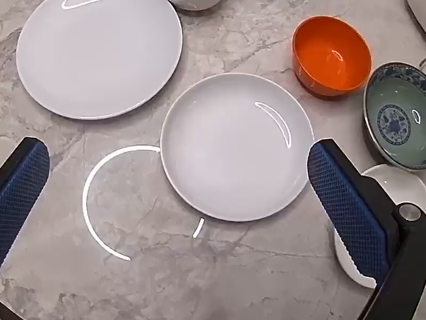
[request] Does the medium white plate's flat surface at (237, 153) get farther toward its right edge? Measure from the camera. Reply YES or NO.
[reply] YES
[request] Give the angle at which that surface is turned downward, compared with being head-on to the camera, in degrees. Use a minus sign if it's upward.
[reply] -16
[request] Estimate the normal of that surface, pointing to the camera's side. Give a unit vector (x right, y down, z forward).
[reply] (0.11, -0.25, -0.96)
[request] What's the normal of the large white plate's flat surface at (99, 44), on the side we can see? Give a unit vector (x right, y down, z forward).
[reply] (0.12, -0.25, -0.96)
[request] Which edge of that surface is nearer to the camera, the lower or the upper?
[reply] lower
